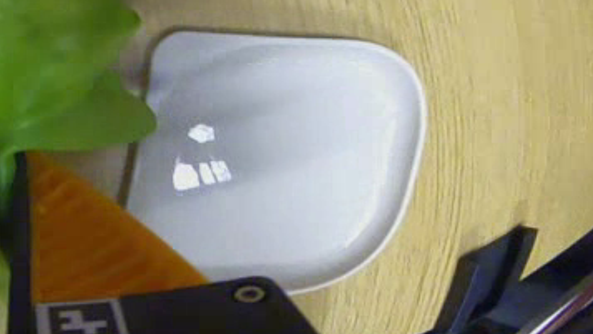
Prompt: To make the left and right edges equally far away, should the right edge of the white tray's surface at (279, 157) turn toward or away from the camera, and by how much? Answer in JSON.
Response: {"turn": "toward", "degrees": 19}

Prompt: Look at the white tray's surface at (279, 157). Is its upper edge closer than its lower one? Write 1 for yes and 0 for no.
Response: 1

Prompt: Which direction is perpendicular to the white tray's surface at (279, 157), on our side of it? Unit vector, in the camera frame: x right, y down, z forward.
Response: x=0.35, y=0.24, z=-0.91

